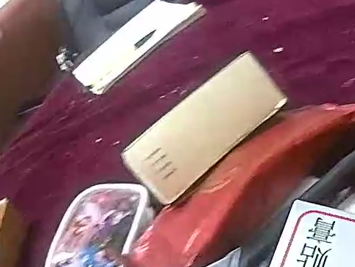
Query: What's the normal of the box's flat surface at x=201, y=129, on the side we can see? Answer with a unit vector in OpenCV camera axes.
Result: x=0.11, y=-0.11, z=-0.99
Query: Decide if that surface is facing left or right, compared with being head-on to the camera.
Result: right
